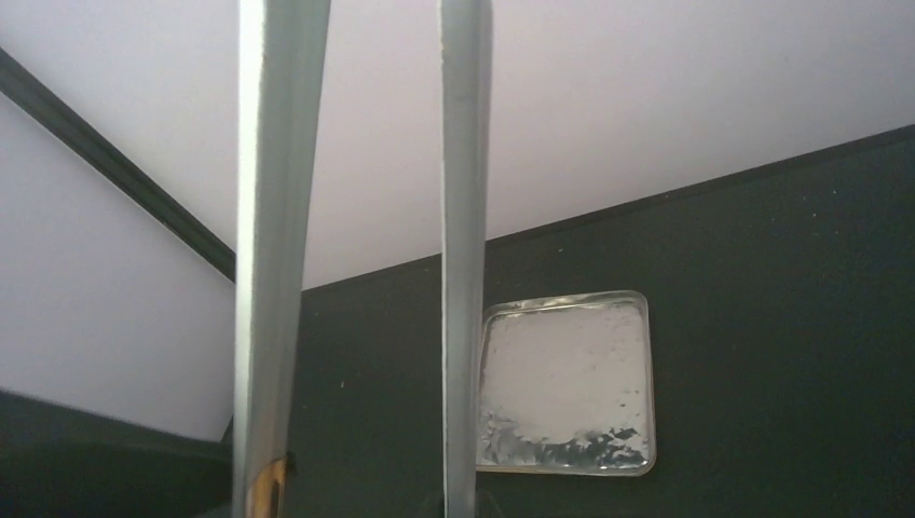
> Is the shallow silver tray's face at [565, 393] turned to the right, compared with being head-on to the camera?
no
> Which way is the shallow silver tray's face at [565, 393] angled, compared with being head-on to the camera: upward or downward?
up
